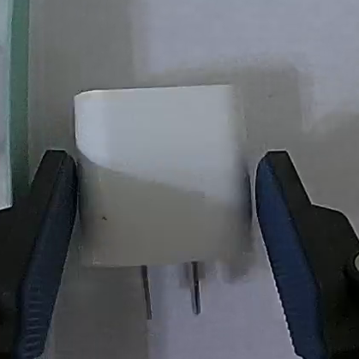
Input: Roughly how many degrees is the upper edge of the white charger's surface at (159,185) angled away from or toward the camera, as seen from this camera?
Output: 1° toward the camera
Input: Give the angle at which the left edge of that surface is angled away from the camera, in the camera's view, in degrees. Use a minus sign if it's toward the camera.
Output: -5
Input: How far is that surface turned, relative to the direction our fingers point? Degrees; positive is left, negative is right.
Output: -5
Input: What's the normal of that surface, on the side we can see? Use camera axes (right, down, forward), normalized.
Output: [0.13, 0.01, -0.99]
